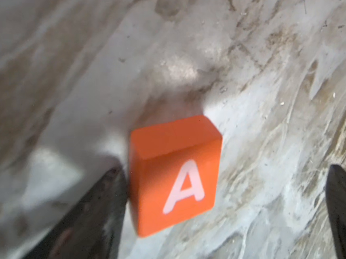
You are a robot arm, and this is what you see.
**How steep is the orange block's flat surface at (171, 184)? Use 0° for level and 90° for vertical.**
4°

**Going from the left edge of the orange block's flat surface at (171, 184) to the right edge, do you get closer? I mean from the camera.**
No

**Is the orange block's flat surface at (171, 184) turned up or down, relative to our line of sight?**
Down

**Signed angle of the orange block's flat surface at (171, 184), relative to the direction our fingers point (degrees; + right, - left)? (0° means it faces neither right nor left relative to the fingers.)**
29

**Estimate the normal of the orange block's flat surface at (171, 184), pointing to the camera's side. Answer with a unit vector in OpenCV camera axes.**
x=0.34, y=0.53, z=-0.78

